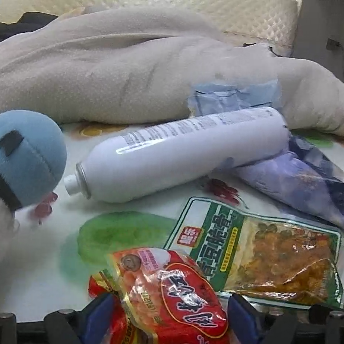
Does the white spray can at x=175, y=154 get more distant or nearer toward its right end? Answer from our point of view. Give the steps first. Ends: right x=287, y=125; left x=66, y=190
Axis, left to right (right, down, forward): (0.89, -0.29, 0.36)
Result: More distant.
